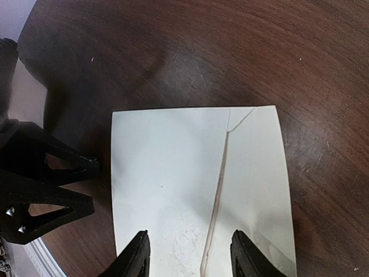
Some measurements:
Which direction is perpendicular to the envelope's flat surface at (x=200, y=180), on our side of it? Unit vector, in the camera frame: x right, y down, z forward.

(-0.41, -0.02, -0.91)

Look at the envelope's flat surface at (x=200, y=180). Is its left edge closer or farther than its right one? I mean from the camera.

Farther.

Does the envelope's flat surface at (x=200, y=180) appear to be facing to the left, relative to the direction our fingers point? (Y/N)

Y

